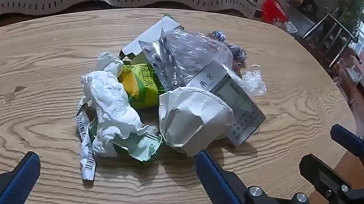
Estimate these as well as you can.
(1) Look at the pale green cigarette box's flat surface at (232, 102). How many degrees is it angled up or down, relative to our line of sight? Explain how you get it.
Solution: Normal (right, down, forward): x=-0.02, y=0.01, z=-1.00
Result: 1° down
